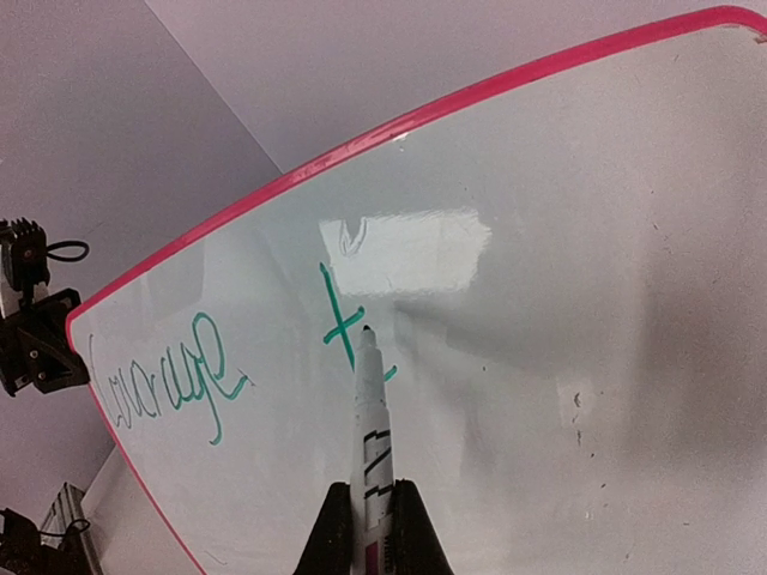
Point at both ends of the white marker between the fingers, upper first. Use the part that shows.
[369, 326] and [374, 574]
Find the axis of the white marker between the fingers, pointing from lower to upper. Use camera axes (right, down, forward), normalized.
[-0.04, -0.54, 0.84]
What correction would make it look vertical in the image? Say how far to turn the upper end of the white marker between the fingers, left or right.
turn it right by 1°
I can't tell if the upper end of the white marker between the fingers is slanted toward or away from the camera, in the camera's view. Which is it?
away
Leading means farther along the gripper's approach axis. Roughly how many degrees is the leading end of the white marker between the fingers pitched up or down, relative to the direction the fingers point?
up by 6°
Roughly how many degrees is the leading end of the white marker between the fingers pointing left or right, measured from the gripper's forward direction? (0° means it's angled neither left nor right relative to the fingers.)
left by 1°
